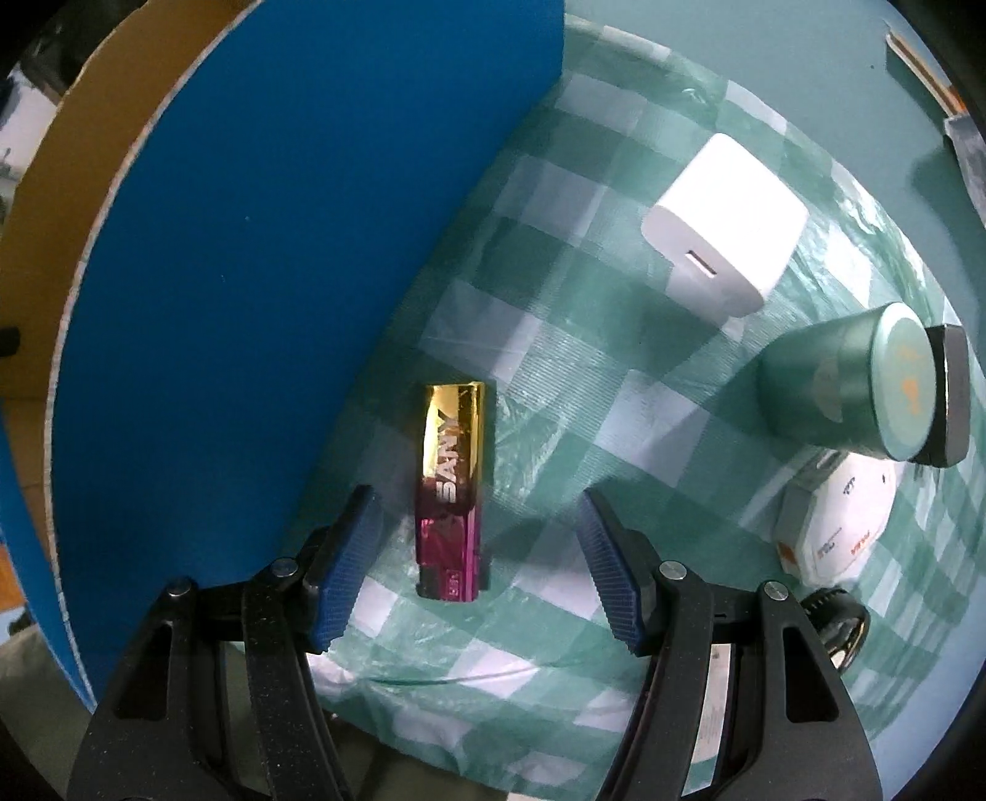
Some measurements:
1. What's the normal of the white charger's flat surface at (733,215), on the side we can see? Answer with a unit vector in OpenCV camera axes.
[-0.11, 0.00, -0.99]
